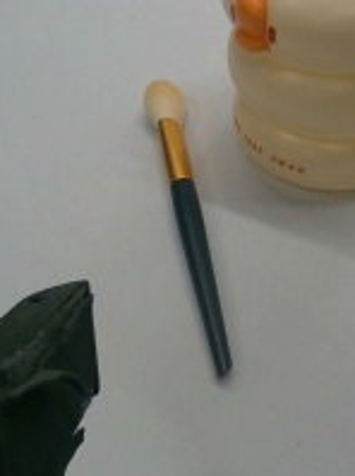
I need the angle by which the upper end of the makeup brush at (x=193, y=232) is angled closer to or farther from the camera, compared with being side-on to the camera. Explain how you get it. Ends: upper (x=159, y=80); lower (x=224, y=376)
Axis, lower to upper (right, down, forward): (-0.15, -0.79, 0.59)
Result: 40 degrees farther.
